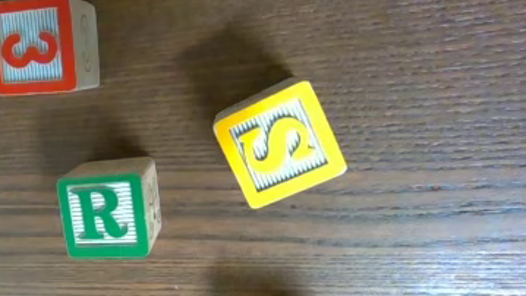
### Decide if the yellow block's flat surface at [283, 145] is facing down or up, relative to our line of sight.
Down.

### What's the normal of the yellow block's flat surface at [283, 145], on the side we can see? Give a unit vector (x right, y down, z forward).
x=0.06, y=0.18, z=-0.98

